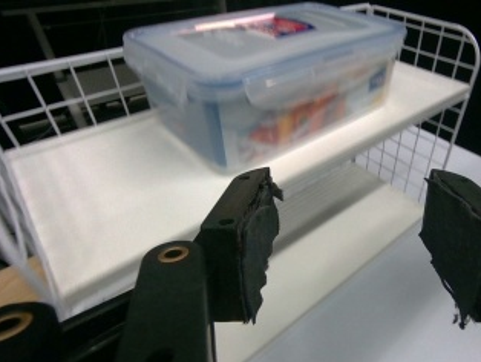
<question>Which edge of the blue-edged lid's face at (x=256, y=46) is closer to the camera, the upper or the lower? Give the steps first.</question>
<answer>Normal (right, down, forward): x=-0.12, y=-0.77, z=-0.62
Result: lower</answer>
